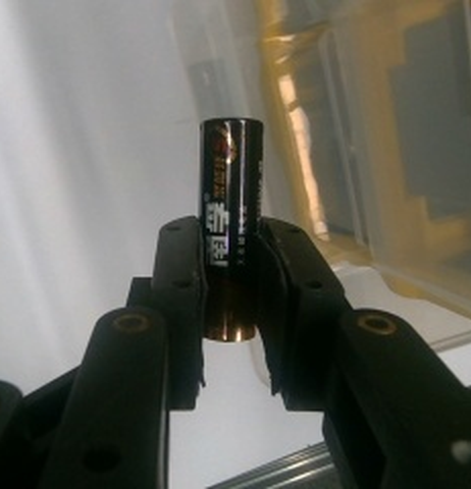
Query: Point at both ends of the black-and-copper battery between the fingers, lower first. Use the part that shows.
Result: column 228, row 340 and column 234, row 118
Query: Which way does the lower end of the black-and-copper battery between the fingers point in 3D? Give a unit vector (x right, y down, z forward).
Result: (-0.03, 0.99, 0.15)
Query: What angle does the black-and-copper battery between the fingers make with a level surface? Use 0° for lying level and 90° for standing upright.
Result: 2°
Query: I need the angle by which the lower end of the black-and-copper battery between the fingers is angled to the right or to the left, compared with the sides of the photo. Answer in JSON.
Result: {"direction": "left", "degrees": 2}
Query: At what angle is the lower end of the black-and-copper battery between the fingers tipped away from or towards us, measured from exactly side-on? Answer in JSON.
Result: {"direction": "away", "degrees": 7}
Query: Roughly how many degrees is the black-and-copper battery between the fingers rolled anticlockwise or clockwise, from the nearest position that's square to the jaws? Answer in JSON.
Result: {"direction": "clockwise", "degrees": 1}
